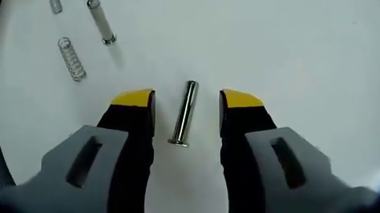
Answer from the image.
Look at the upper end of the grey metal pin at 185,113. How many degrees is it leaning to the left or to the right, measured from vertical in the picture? right by 14°
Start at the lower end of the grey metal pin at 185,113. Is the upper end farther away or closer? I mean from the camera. farther away
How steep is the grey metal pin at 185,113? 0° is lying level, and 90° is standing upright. 1°
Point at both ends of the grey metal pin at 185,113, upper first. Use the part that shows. 193,80 and 177,145
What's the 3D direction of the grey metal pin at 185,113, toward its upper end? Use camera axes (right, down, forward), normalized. x=0.21, y=-0.95, z=0.23
